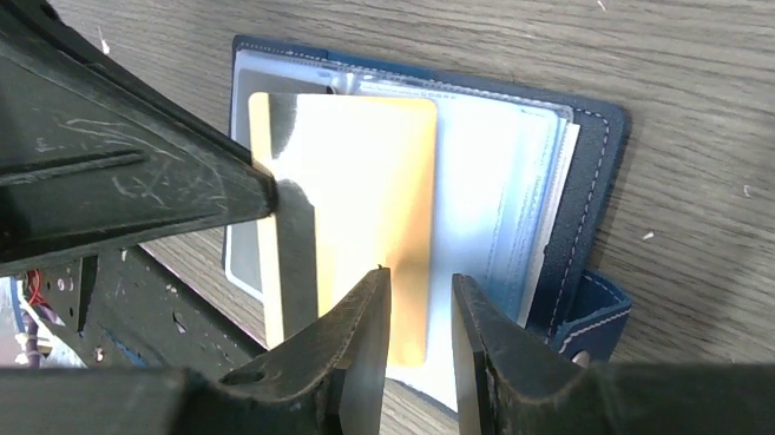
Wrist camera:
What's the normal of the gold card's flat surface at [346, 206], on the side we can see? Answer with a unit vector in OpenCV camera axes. [-0.29, 0.23, -0.93]
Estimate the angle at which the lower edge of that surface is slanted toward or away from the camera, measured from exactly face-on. 13° away
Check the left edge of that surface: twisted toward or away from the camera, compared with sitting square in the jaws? away
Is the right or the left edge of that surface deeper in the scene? left
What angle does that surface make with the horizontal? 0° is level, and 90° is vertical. 25°
